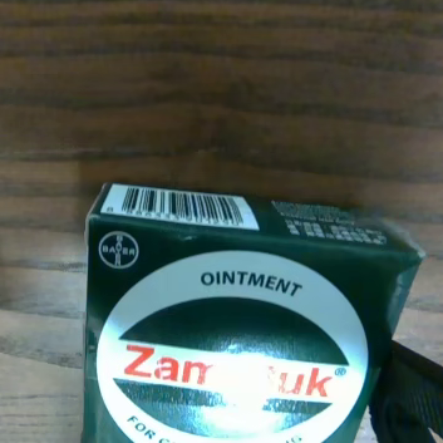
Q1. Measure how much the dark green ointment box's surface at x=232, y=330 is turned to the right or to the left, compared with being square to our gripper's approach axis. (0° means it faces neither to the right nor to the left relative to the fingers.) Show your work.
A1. Normal (right, down, forward): x=0.12, y=0.31, z=-0.94
Fingers: x=-0.13, y=-0.45, z=0.89
Result: 1 deg left

